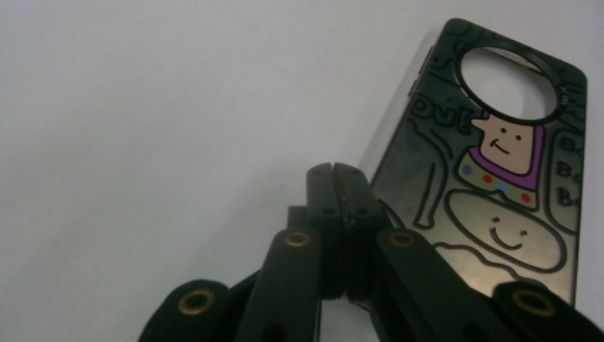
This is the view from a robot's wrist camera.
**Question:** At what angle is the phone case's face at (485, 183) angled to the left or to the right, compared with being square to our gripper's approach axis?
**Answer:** 7 degrees to the right.

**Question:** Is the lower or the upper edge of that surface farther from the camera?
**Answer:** The upper edge.

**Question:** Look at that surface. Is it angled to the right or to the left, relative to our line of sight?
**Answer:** To the right.

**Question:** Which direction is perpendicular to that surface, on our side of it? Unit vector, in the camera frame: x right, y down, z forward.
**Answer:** (0.09, -0.44, -0.89)

